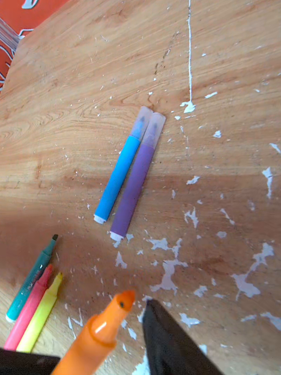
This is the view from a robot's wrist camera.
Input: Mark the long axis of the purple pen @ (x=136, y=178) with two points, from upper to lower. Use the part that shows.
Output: (x=159, y=113) and (x=114, y=240)
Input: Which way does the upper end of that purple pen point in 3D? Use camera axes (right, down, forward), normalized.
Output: x=0.33, y=-0.92, z=0.22
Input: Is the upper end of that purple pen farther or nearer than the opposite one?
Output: farther
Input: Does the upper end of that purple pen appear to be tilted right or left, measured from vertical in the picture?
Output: right
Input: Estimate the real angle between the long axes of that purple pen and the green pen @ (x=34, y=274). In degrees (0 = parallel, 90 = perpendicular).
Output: 11°
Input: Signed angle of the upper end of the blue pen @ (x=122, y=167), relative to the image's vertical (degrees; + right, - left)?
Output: 23
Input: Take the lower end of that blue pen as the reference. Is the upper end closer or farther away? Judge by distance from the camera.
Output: farther away
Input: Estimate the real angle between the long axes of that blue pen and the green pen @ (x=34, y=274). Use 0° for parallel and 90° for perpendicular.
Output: 7°
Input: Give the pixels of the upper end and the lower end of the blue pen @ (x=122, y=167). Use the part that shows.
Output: (x=147, y=107) and (x=98, y=222)
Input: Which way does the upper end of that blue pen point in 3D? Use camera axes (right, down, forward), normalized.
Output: x=0.39, y=-0.90, z=0.17
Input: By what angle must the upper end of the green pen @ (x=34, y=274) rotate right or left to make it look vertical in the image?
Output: turn it 30° left
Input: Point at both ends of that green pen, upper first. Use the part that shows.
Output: (x=57, y=234) and (x=8, y=320)
